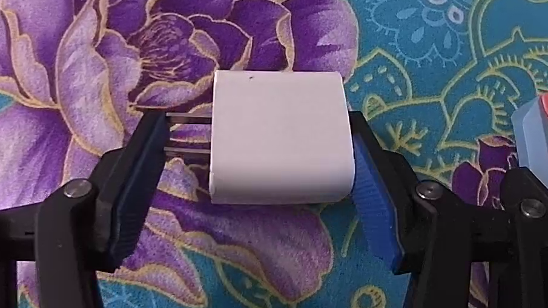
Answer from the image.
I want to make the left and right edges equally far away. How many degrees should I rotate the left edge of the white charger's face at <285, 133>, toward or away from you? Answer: Turn it away from me by 8 degrees
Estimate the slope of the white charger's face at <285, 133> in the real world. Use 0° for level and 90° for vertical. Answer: 4 degrees
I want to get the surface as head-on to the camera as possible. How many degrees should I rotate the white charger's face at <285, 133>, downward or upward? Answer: Turn it downward by 20 degrees
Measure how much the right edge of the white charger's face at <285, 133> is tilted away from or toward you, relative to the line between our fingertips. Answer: Away from me by 2 degrees
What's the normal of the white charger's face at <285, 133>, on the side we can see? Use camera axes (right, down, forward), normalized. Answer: (0.10, -0.28, -0.95)
